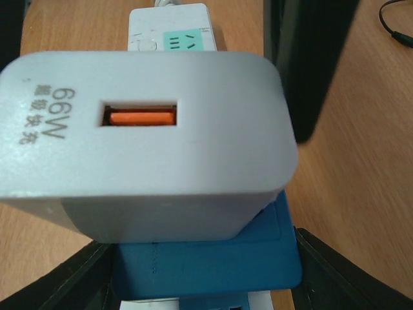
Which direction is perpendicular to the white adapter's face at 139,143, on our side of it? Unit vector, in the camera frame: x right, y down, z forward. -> (0.07, -0.35, -0.93)
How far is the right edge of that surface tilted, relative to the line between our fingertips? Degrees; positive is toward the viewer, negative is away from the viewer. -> -4
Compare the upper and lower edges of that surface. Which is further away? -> the upper edge
